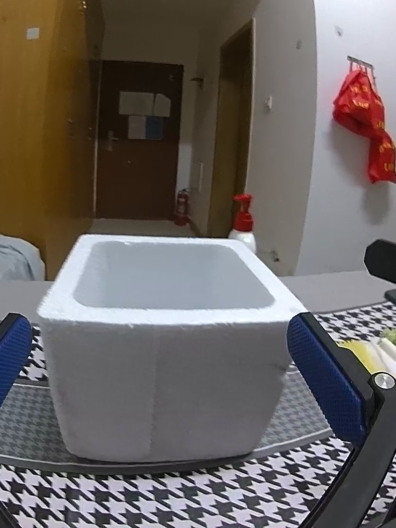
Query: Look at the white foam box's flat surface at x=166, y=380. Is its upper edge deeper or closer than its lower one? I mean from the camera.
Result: Closer.
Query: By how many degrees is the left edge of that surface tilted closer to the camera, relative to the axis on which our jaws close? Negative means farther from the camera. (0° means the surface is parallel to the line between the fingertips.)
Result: 3
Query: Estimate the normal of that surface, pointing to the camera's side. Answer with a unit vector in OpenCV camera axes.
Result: [0.19, 0.38, -0.91]
